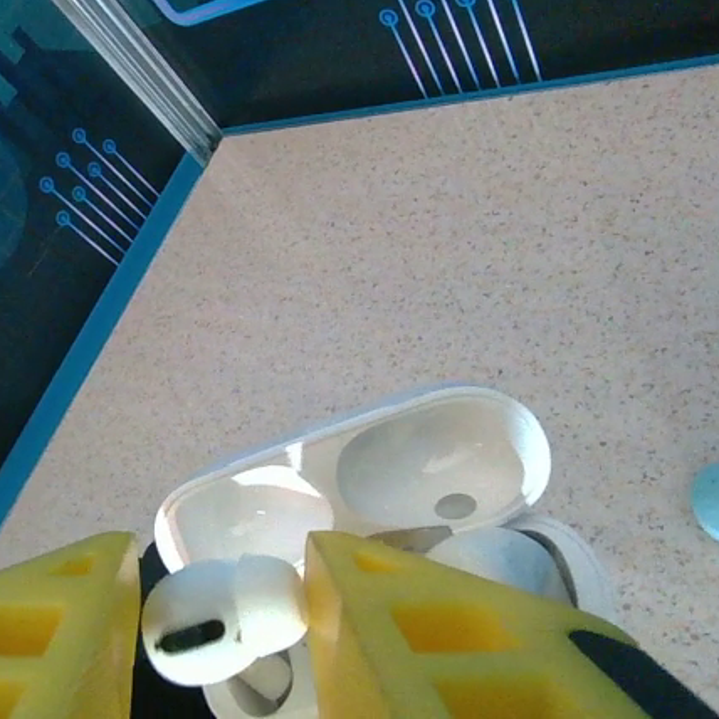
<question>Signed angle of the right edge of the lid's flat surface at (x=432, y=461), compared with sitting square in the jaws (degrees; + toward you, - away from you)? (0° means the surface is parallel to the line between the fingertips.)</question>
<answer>19</answer>
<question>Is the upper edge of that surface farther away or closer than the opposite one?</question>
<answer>Closer.</answer>
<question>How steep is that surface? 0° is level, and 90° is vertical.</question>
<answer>49°.</answer>
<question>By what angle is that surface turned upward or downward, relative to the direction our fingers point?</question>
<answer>13° up.</answer>
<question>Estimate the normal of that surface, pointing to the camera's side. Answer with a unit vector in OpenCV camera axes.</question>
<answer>(-0.13, 0.26, -0.96)</answer>
